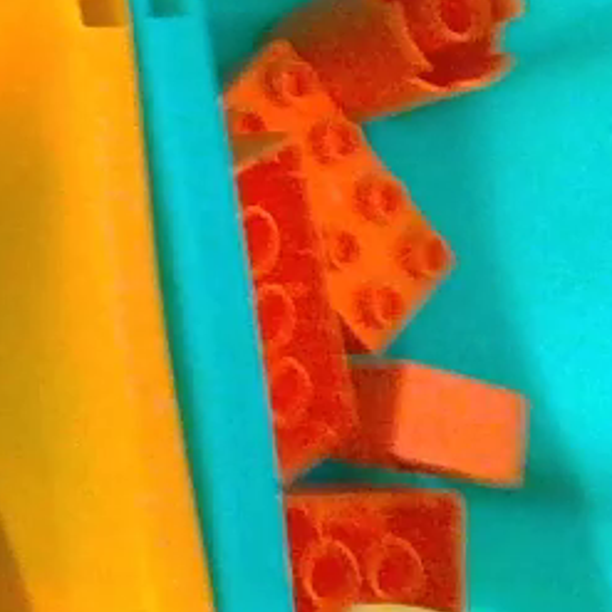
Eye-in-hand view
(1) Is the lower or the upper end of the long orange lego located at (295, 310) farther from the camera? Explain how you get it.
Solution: Ends: upper (263, 148); lower (327, 476)
Axis, lower to upper (right, down, forward): [-0.17, -0.94, -0.29]
Result: The lower end.
